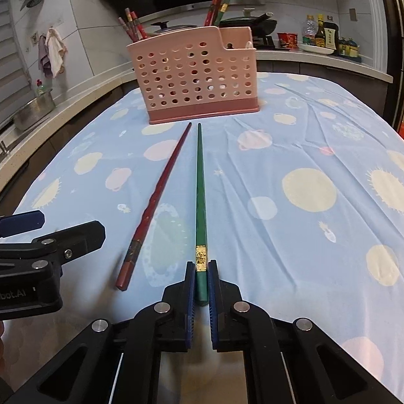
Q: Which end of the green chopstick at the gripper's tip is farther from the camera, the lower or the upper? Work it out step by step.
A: Ends: lower column 202, row 305; upper column 199, row 124
Axis, upper to lower (right, down, forward): (0.02, 0.71, -0.71)
Result: The upper end.
